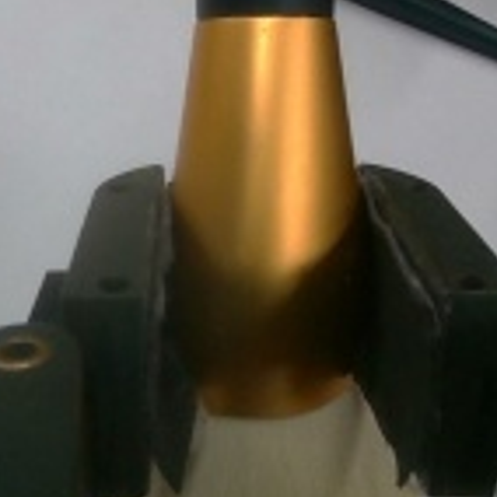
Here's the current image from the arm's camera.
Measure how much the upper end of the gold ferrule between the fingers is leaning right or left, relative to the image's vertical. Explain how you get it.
Ends: upper 265,18; lower 259,416
Result: Right by 1°
